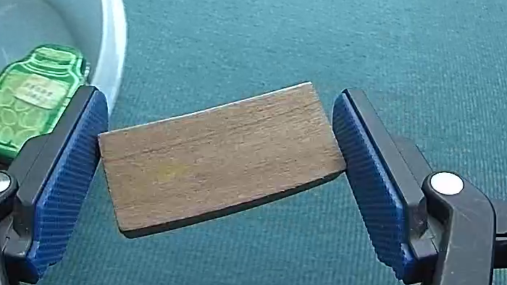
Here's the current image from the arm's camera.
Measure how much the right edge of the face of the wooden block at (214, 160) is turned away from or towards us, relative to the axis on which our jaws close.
Towards by 2 degrees
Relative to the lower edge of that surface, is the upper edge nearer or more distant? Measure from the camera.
More distant
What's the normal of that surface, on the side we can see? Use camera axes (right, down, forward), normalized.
[0.05, -0.32, -0.95]
